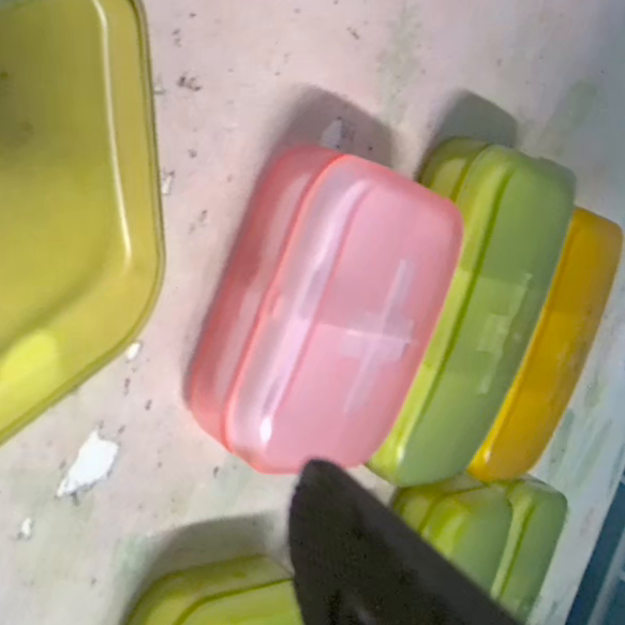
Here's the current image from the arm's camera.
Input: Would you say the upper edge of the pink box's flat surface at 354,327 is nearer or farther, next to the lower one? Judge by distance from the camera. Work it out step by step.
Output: Normal (right, down, forward): (0.80, 0.38, -0.47)
Result: Nearer
